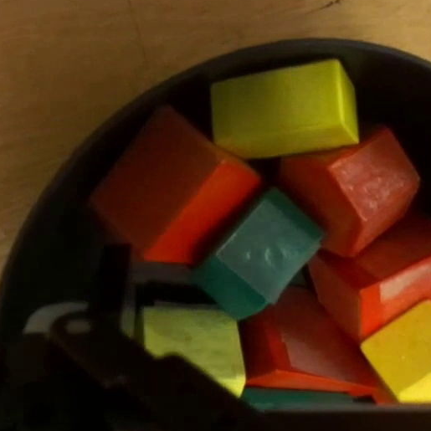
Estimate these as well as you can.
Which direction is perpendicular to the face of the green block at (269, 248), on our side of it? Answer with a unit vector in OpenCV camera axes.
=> x=0.34, y=0.09, z=-0.94
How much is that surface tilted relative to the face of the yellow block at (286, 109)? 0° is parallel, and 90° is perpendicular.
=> 36°
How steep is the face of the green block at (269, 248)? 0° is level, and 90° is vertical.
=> 8°
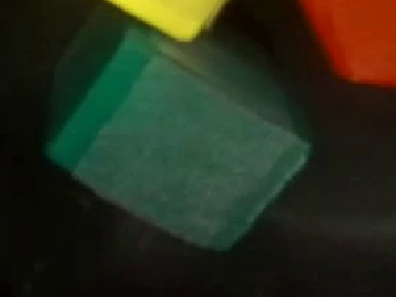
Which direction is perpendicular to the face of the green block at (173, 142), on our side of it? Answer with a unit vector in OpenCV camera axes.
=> x=0.04, y=0.48, z=-0.88
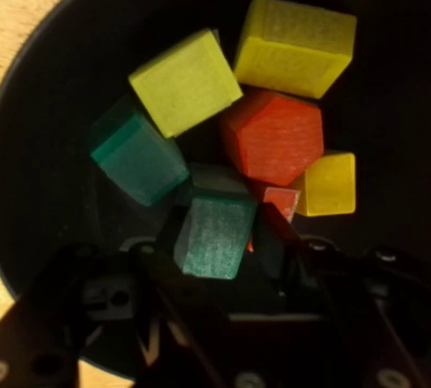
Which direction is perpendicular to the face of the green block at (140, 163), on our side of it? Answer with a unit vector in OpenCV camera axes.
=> x=0.27, y=0.41, z=-0.87
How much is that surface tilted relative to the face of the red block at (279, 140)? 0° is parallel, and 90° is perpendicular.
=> 5°
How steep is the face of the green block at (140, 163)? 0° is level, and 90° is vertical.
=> 4°
